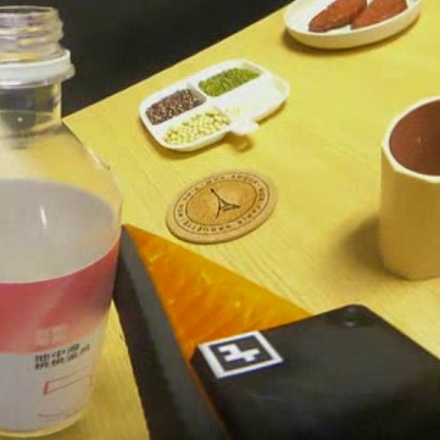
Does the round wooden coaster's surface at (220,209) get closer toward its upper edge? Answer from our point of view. No
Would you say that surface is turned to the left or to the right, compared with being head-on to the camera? To the left
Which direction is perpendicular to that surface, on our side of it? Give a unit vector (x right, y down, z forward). [-0.19, -0.65, -0.73]
